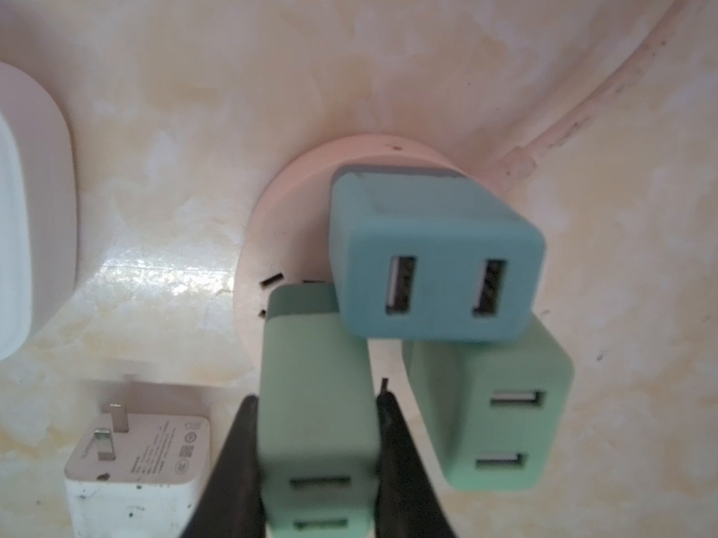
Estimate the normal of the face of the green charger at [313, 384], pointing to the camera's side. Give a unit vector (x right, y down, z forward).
[0.02, -0.72, -0.70]

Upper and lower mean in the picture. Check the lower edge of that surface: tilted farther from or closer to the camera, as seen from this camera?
Closer

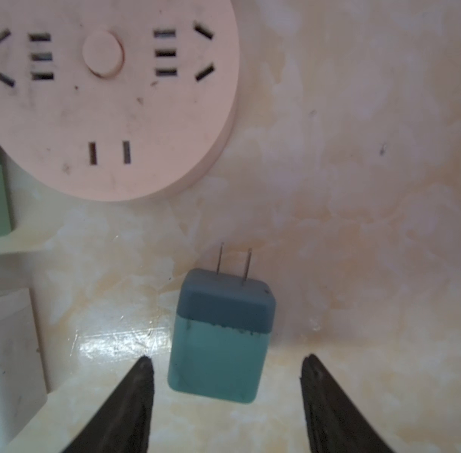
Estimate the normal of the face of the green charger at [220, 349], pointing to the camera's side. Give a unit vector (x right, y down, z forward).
[0.05, 0.12, -0.99]

